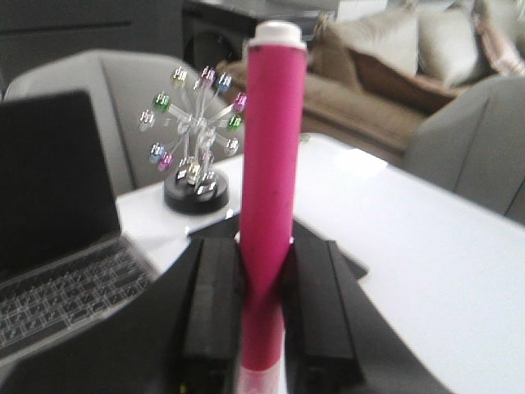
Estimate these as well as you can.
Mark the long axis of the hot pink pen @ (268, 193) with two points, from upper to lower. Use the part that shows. (280, 20) and (256, 370)
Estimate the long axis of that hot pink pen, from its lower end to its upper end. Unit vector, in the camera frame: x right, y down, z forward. [0.06, -0.94, -0.34]
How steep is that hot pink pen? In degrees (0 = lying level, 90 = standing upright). 77°
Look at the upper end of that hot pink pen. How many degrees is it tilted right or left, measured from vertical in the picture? 4° right
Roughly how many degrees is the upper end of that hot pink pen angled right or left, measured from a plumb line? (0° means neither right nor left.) 3° left
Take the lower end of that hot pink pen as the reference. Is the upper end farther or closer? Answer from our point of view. closer
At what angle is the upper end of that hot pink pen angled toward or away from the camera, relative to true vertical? 13° away from the camera
